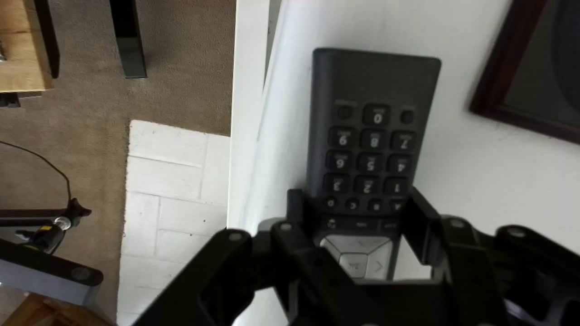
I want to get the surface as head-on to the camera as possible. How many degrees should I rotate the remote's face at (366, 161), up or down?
turn it up by 17°
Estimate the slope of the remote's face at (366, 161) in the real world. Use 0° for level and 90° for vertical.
3°
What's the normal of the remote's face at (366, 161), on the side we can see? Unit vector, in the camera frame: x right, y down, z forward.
(0.02, 0.28, -0.96)
